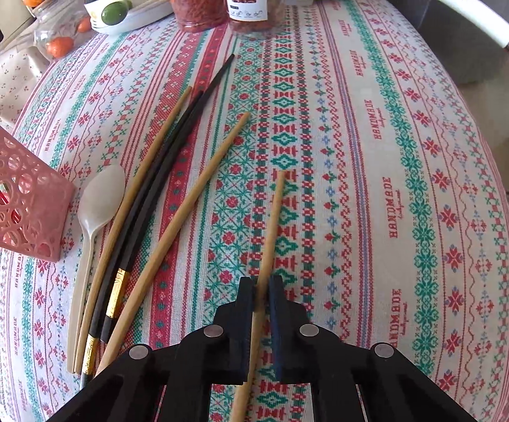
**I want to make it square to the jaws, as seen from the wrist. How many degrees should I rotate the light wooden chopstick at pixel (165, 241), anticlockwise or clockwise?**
Turn it anticlockwise by 31°.

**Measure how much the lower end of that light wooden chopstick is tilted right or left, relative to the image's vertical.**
Left by 29°.

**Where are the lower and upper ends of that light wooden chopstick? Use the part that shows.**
(101, 377) and (249, 113)

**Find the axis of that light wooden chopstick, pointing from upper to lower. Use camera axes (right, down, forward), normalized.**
x=-0.47, y=0.84, z=-0.26

